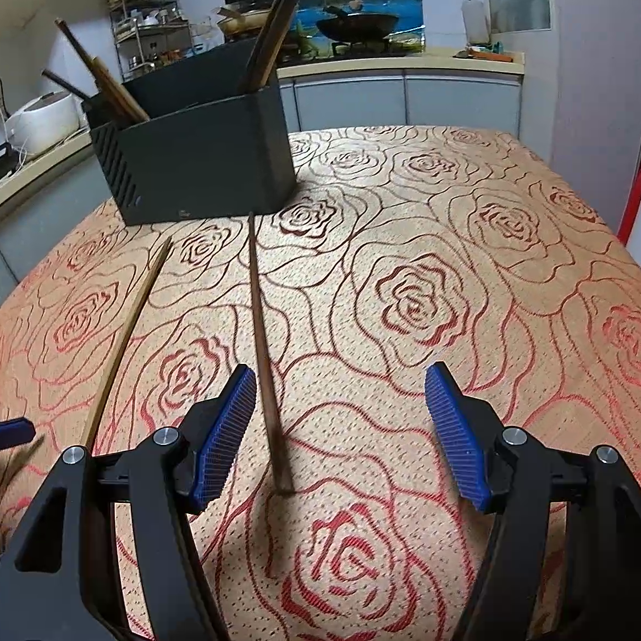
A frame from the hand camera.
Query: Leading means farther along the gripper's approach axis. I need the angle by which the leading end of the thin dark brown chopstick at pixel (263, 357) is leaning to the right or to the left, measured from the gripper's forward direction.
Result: 16 deg left
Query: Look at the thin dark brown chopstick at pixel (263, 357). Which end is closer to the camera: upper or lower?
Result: lower
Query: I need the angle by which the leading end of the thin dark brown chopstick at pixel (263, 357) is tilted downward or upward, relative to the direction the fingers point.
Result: 24 deg up
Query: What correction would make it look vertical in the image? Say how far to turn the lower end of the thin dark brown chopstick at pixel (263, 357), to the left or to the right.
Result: turn it 8 deg left
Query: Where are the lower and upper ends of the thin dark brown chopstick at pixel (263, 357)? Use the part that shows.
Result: (287, 497) and (249, 214)
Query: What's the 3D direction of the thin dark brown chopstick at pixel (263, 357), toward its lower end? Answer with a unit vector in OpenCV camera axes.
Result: [0.21, 0.68, -0.70]
